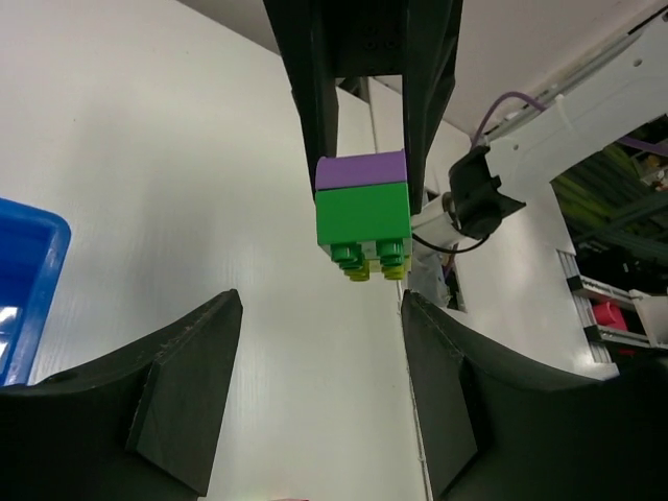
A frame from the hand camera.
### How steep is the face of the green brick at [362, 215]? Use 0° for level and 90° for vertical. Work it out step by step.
Normal (right, down, forward): x=-0.19, y=-0.48, z=-0.86
Up: x=0.58, y=-0.40, z=-0.71
Result: 46 degrees.

